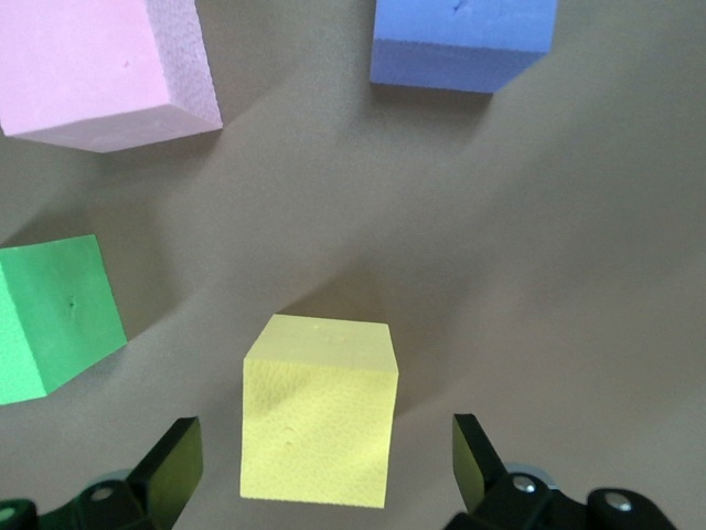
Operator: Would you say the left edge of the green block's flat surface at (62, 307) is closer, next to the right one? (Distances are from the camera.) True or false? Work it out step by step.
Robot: Normal (right, down, forward): (0.98, -0.18, -0.06)
Result: True
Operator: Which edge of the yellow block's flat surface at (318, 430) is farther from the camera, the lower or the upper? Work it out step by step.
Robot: Normal (right, down, forward): (-0.01, 0.17, -0.98)
Result: The lower edge
